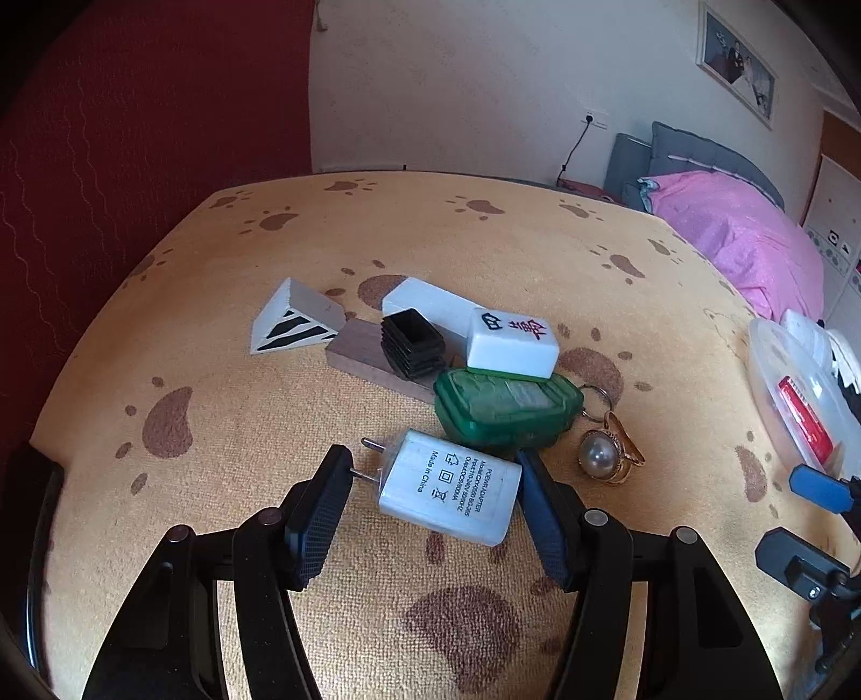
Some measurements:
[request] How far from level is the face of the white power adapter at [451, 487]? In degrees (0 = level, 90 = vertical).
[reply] 5 degrees
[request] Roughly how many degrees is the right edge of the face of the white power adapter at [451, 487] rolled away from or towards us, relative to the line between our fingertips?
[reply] away by 2 degrees
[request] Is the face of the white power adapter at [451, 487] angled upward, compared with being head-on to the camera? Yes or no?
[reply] yes
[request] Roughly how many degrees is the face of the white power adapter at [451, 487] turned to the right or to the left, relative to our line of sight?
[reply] right by 6 degrees
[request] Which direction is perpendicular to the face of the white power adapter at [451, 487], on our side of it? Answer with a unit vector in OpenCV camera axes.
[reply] [0.05, -0.64, -0.77]
